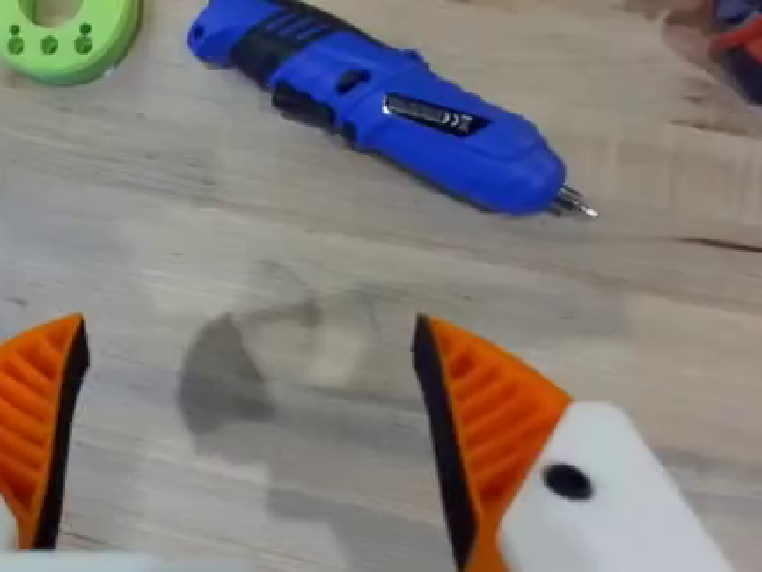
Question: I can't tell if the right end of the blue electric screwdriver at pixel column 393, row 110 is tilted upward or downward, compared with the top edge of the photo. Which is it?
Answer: Downward

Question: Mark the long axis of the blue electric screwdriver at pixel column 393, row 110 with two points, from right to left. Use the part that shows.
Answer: column 597, row 213 and column 197, row 11

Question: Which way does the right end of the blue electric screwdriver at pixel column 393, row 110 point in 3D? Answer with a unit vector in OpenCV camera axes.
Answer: (0.87, 0.49, 0.03)

